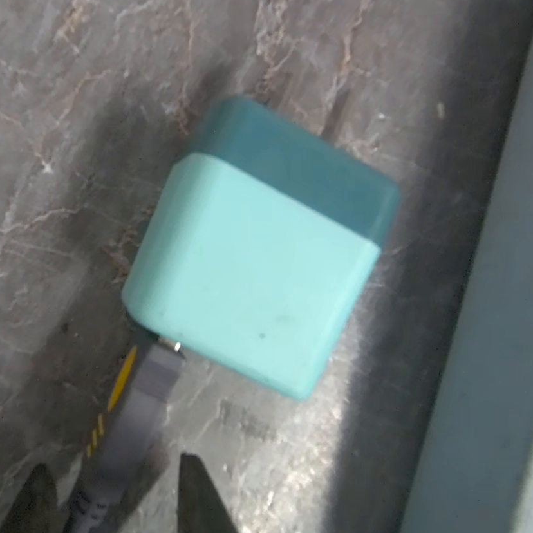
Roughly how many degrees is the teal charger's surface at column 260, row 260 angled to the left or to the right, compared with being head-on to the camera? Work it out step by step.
Normal (right, down, forward): (0.37, 0.06, -0.93)
Result: 21° right
